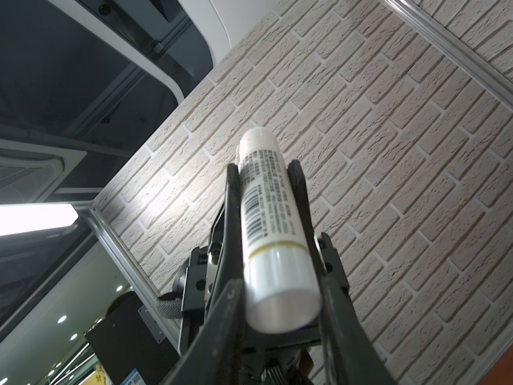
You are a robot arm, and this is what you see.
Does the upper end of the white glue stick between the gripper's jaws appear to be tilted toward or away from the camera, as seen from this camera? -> Away
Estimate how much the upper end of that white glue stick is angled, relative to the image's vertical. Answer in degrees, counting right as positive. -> -8
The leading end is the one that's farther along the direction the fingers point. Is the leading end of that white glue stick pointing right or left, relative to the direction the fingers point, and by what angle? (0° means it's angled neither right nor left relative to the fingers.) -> Left by 10°
